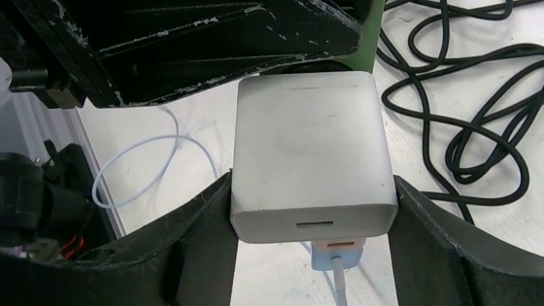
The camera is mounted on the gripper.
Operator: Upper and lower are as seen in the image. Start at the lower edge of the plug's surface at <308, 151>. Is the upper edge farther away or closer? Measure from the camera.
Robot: farther away
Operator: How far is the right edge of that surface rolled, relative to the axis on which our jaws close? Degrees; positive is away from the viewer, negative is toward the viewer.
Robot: -1
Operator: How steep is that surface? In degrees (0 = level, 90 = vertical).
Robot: 20 degrees
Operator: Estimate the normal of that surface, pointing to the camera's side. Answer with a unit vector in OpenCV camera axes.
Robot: (-0.12, -0.46, -0.88)
